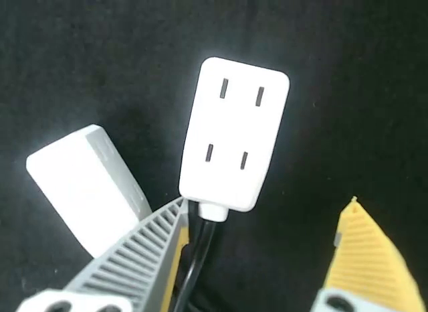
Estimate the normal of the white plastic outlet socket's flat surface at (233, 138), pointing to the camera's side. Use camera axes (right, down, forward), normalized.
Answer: x=-0.02, y=0.19, z=-0.98
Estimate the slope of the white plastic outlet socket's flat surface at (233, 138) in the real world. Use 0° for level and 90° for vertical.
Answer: 1°
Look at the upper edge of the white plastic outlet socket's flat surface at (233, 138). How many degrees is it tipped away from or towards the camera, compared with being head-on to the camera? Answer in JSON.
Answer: {"direction": "towards", "degrees": 8}
